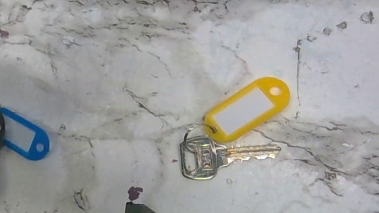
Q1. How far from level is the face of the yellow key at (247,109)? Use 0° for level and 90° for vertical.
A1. 6 deg

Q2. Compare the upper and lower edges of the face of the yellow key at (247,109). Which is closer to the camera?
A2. lower

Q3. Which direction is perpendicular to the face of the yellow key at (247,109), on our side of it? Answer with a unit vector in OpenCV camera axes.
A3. [0.02, -0.28, -0.96]

